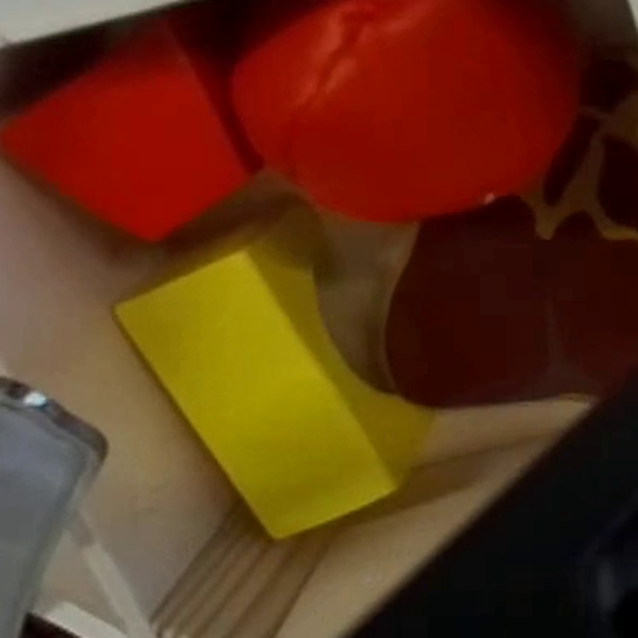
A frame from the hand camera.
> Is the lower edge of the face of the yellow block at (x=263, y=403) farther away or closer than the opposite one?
farther away
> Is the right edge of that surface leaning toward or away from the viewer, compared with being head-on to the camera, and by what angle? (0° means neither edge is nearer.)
20 degrees toward
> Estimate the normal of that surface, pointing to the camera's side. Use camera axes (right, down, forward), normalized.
[-0.28, 0.39, -0.88]
